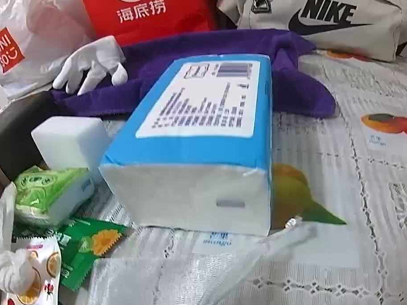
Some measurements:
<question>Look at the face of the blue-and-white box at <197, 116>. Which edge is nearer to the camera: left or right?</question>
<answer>Right</answer>
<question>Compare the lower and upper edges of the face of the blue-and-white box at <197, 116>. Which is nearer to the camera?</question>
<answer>Lower</answer>
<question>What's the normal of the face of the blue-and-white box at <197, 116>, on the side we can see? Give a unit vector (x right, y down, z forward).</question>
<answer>x=-0.14, y=-0.77, z=-0.62</answer>
